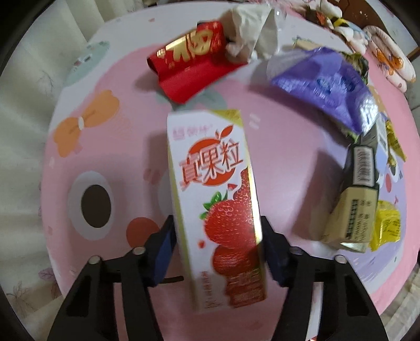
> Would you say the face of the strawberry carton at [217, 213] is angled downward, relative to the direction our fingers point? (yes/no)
no
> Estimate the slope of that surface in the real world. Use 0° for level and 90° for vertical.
3 degrees
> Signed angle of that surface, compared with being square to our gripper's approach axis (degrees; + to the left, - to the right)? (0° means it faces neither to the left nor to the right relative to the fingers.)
-4
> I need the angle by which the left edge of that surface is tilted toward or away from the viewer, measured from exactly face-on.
5 degrees toward the viewer
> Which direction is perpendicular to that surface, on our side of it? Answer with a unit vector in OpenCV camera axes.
[0.04, -0.21, -0.98]
